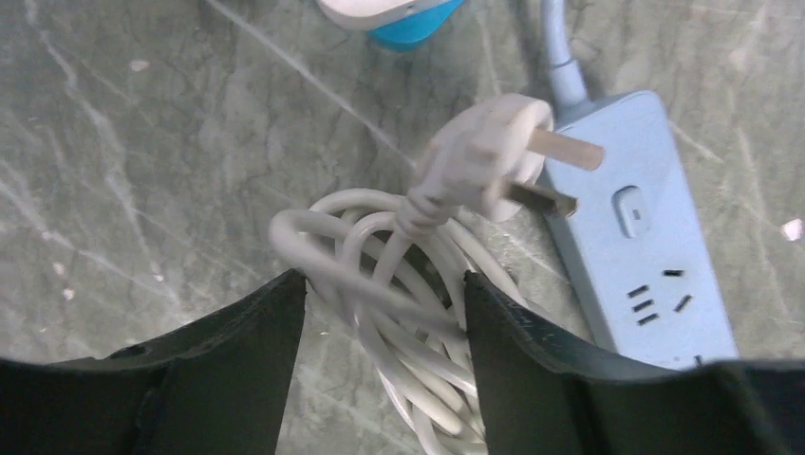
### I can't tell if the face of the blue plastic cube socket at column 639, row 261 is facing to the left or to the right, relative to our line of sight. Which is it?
to the right

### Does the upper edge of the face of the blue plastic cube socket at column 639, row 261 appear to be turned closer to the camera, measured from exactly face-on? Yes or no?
yes

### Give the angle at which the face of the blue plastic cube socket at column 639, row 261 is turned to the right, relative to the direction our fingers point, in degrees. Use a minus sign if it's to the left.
6

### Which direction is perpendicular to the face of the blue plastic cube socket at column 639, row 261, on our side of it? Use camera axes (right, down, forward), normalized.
(0.08, 0.23, -0.97)

